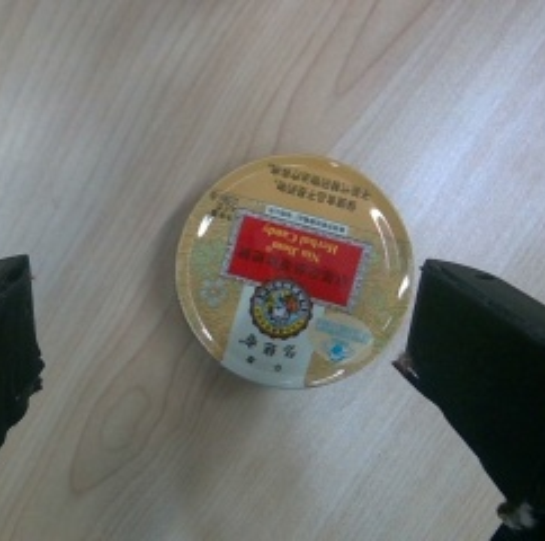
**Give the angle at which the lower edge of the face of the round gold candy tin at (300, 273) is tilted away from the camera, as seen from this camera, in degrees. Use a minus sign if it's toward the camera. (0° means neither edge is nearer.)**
0

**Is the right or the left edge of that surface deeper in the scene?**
right

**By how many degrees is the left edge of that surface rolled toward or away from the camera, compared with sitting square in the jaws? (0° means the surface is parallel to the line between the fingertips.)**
5 degrees away

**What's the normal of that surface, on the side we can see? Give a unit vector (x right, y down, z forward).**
(0.11, -0.01, -0.99)

